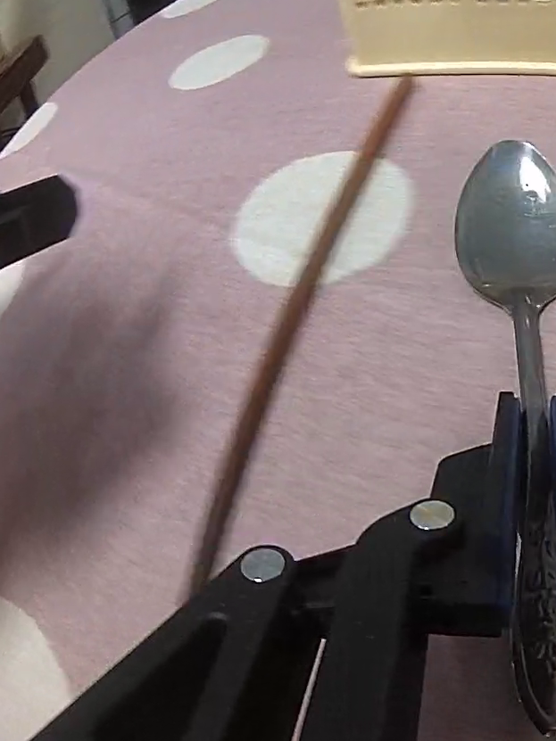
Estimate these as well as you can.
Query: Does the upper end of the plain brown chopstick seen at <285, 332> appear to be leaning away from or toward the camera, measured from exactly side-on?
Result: away
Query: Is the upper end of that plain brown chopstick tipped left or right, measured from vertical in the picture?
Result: right
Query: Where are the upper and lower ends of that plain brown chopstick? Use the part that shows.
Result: <412, 77> and <195, 599>
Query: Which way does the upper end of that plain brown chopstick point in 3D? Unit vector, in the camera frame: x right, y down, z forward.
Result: (0.36, -0.85, 0.38)
